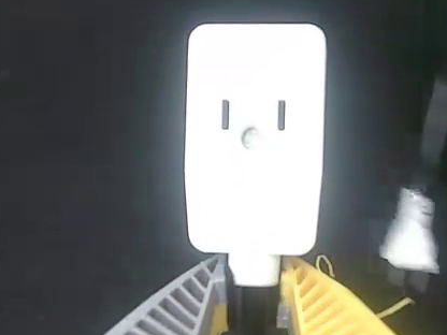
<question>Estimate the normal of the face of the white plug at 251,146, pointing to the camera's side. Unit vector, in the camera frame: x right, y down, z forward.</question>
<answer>x=-0.15, y=0.04, z=-0.99</answer>
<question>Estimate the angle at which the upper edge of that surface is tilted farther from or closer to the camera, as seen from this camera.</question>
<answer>0 degrees</answer>
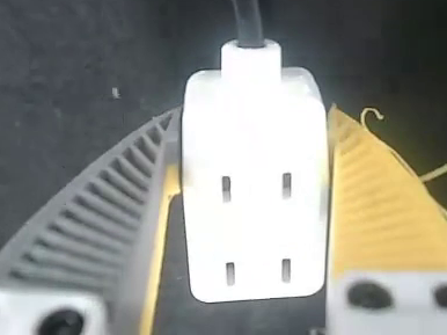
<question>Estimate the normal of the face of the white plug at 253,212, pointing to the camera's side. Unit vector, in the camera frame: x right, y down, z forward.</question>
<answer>x=-0.05, y=0.47, z=-0.88</answer>
